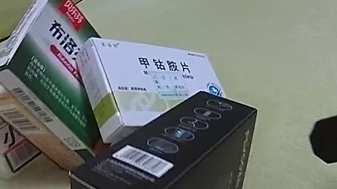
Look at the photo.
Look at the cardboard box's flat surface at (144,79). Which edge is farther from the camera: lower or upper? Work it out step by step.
Normal (right, down, forward): x=0.57, y=-0.53, z=-0.63
Result: upper
